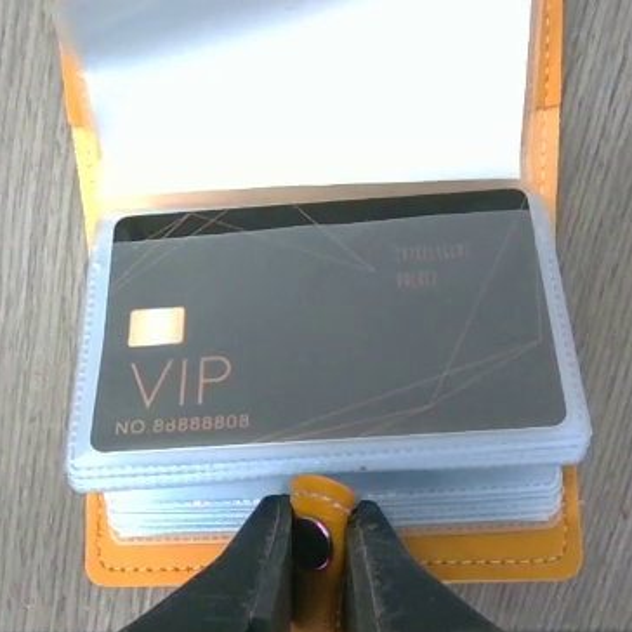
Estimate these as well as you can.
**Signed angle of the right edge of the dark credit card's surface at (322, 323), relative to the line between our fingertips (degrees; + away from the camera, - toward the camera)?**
-5

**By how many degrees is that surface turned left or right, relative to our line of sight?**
left by 7°

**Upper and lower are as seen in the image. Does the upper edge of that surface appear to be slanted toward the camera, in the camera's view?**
no

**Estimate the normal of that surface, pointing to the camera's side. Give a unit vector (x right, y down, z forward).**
x=-0.11, y=-0.57, z=-0.82

